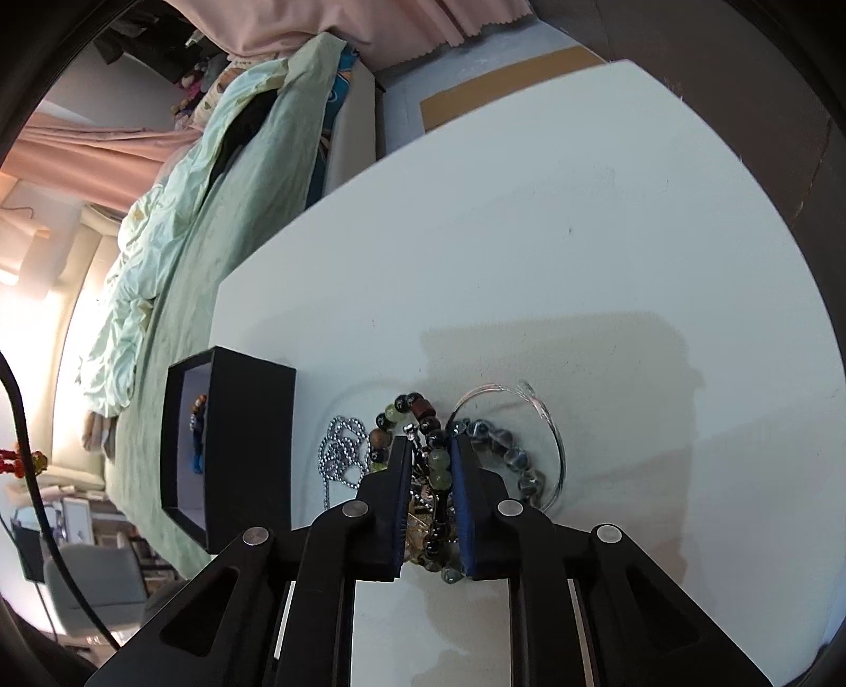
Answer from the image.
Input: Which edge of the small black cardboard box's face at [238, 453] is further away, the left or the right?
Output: the right edge
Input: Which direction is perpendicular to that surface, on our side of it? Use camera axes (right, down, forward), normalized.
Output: (0.86, -0.15, -0.49)
